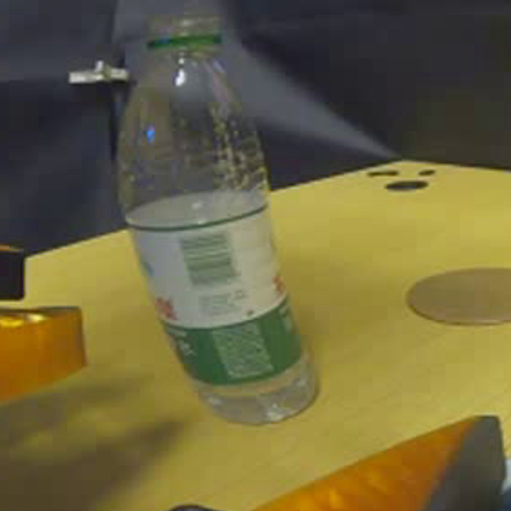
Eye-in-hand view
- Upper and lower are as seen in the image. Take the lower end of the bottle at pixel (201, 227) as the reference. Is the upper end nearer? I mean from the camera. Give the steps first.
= Ends: upper (178, 21); lower (268, 425)
Axis, lower to upper (right, down, forward): x=-0.20, y=-0.93, z=-0.30
Result: yep
